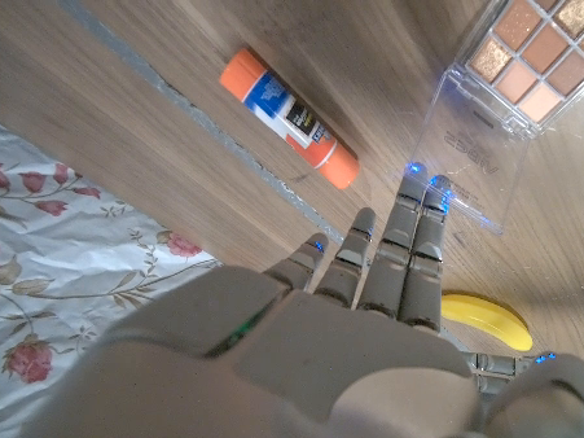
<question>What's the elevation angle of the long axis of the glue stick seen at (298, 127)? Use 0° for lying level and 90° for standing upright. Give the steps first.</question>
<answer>Ends: right (353, 179); left (229, 62)
Axis, left to right (right, down, forward): [0.80, 0.57, 0.21]
Up: [-0.41, 0.76, -0.51]
Result: 0 degrees</answer>
